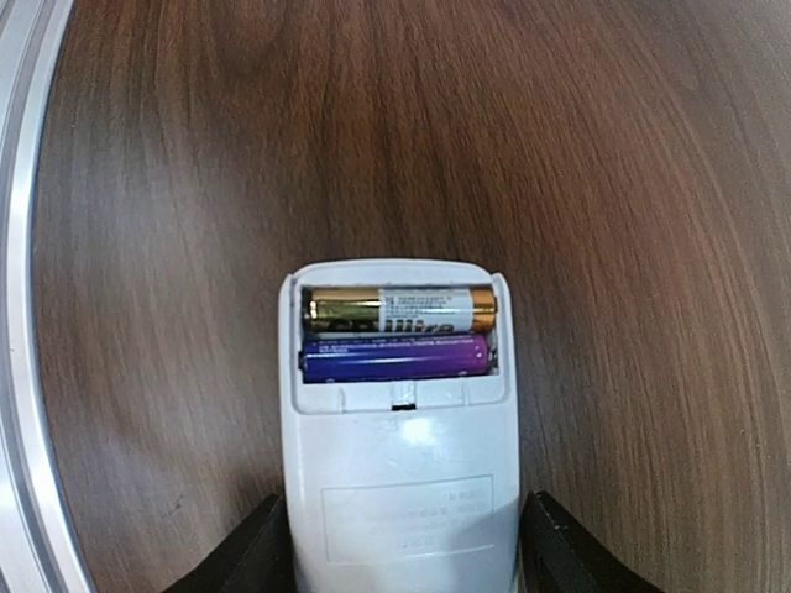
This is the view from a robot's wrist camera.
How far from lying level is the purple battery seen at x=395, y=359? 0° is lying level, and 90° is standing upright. 2 degrees
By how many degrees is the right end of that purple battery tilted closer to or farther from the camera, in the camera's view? farther by 7 degrees
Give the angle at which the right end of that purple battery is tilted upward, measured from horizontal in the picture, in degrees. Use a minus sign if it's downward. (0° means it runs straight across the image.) 3
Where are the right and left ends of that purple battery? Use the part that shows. x=489, y=353 and x=300, y=362
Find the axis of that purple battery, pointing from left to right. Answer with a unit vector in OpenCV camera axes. [0.99, -0.03, 0.12]
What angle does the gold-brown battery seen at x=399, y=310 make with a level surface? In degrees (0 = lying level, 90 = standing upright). 2 degrees
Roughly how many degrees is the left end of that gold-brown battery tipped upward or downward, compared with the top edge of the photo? down by 1 degree
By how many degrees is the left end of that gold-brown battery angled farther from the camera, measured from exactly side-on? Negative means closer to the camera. -7
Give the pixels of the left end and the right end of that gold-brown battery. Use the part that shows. x=303, y=311 and x=496, y=308
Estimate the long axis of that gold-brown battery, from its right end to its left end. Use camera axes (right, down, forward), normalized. [-0.99, 0.01, -0.10]
